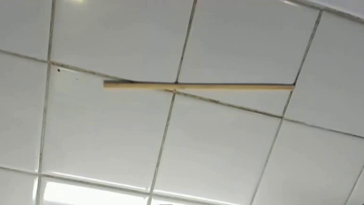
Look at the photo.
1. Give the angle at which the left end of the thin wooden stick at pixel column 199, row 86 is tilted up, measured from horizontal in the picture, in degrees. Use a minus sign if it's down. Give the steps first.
Ends: left column 103, row 85; right column 294, row 87
Result: 1
